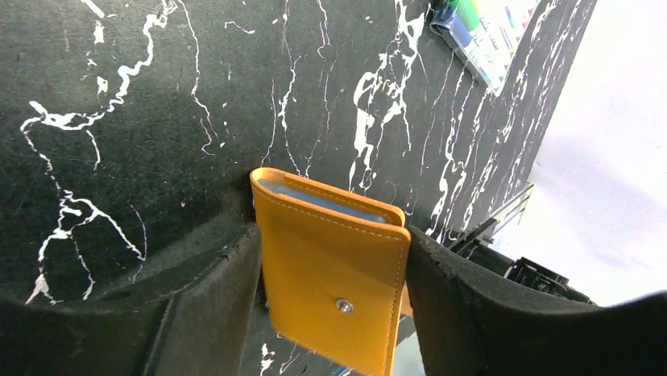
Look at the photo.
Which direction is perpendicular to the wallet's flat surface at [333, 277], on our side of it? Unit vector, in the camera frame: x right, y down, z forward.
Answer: [-0.43, 0.46, -0.78]
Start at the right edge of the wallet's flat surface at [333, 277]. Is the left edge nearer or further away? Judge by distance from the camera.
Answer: further away
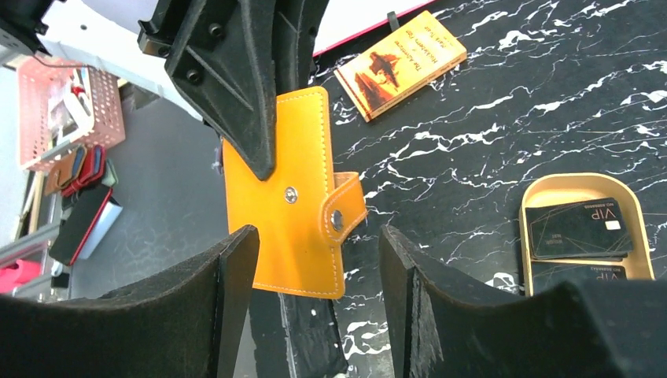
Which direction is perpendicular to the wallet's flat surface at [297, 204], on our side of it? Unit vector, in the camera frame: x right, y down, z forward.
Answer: [-0.58, 0.05, -0.81]
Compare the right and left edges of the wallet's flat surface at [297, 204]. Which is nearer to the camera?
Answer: right
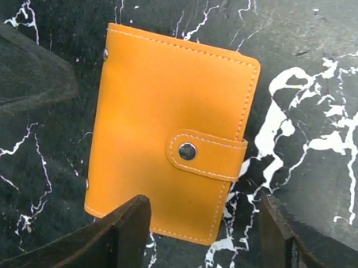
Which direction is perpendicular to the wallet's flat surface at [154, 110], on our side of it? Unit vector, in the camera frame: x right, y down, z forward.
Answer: [-0.23, 0.16, -0.96]
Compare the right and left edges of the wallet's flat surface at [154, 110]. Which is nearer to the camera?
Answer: right
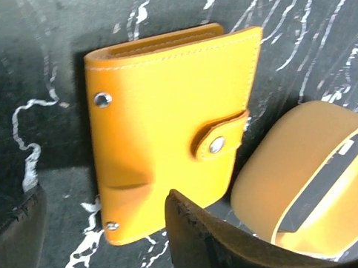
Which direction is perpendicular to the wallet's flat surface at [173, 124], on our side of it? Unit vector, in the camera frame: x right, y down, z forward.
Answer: [0.57, 0.49, -0.66]
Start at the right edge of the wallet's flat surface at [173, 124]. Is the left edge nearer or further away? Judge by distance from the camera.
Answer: nearer
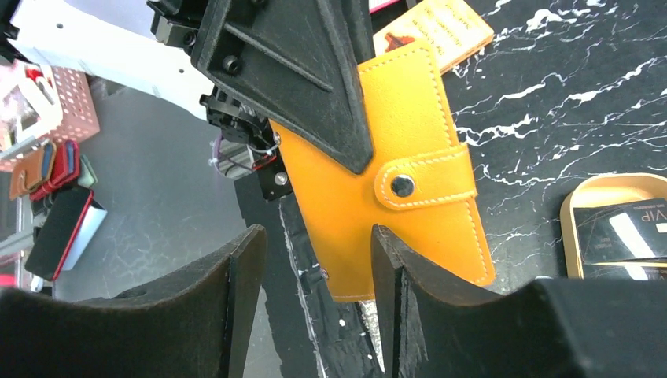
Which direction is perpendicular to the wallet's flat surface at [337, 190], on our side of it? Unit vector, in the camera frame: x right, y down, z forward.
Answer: [-0.39, 0.26, -0.88]
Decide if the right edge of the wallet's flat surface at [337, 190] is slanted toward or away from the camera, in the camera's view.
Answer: toward
